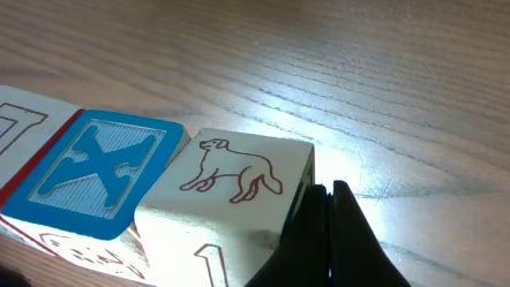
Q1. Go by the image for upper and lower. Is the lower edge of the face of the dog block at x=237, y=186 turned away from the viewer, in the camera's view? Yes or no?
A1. No

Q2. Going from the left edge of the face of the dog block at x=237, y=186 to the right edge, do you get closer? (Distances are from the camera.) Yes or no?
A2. Yes

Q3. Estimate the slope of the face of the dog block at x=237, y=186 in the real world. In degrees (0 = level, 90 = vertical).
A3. 71 degrees

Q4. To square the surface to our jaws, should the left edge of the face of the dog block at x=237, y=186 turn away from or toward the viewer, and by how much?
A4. 0 degrees

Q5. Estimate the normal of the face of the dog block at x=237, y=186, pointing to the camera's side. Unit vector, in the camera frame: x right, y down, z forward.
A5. (-0.09, -0.77, -0.63)

